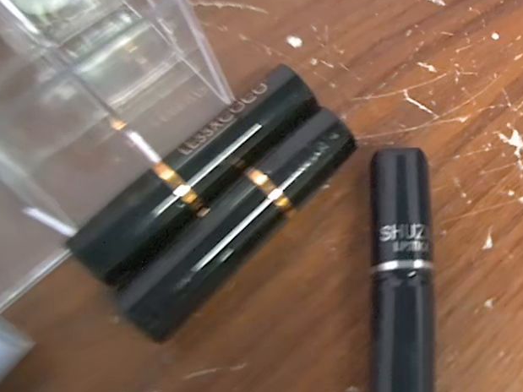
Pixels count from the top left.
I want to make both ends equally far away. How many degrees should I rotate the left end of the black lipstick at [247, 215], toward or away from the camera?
turn it away from the camera by 3°
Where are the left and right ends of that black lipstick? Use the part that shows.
[136, 326] and [341, 122]
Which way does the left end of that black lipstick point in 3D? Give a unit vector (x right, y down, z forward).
(-0.71, 0.70, -0.08)
